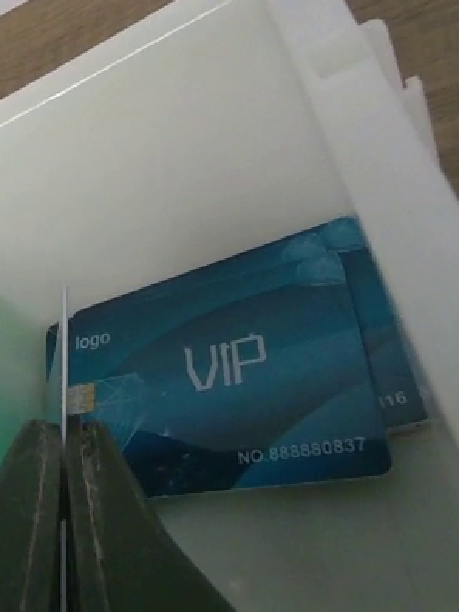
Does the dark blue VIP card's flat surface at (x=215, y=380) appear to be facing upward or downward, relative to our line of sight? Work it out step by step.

Normal (right, down, forward): (-0.28, -0.37, -0.88)
Result: up

